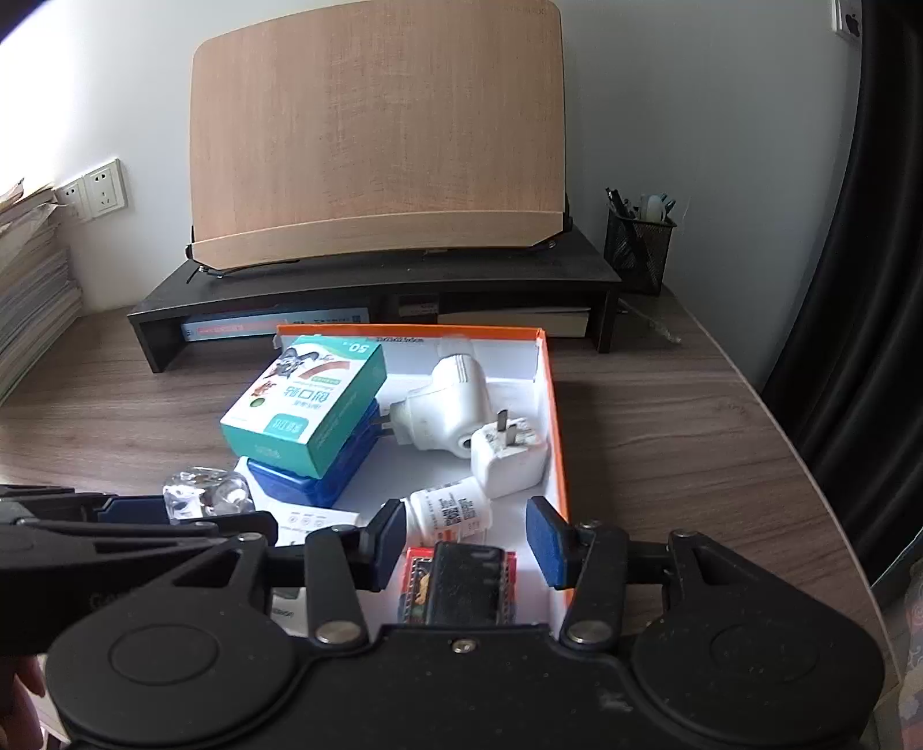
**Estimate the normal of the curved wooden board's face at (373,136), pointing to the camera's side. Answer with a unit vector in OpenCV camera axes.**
(0.02, 0.37, -0.93)

